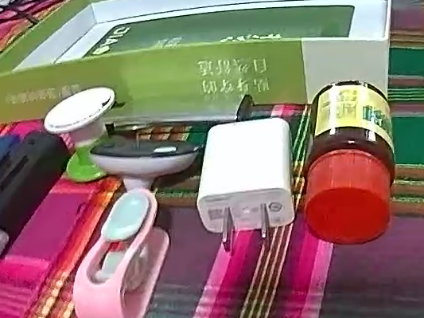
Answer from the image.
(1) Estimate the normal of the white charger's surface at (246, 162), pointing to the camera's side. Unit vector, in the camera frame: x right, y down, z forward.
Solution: x=-0.23, y=-0.75, z=-0.62
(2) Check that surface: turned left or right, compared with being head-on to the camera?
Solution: left
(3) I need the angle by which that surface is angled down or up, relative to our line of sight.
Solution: up by 50 deg
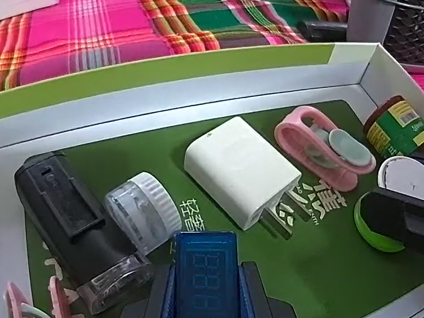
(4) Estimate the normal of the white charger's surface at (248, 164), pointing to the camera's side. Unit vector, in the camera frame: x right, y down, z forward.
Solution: x=0.12, y=-0.57, z=-0.82
